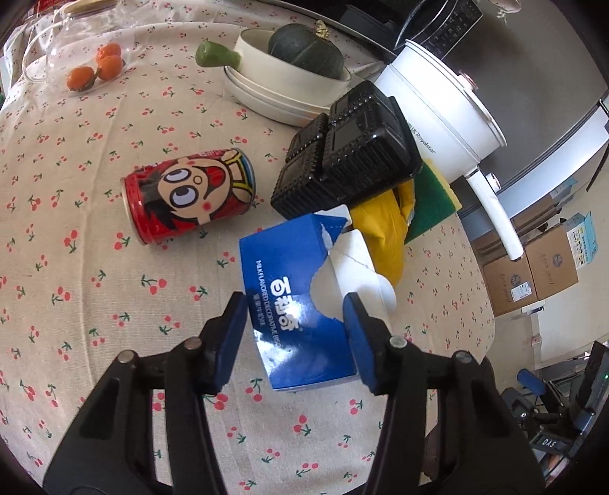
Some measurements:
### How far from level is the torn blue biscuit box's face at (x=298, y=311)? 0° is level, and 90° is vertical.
43 degrees.

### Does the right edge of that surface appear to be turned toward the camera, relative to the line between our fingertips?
Yes.

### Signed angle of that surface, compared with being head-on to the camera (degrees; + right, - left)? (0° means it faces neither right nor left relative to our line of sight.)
-17

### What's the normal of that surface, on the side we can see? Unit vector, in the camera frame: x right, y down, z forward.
(-0.28, -0.25, -0.93)

